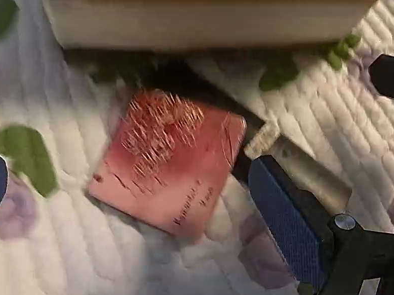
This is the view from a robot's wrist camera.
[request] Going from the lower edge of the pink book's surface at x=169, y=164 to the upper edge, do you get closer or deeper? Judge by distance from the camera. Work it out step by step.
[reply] Normal (right, down, forward): [0.02, -0.24, -0.97]
Result: deeper
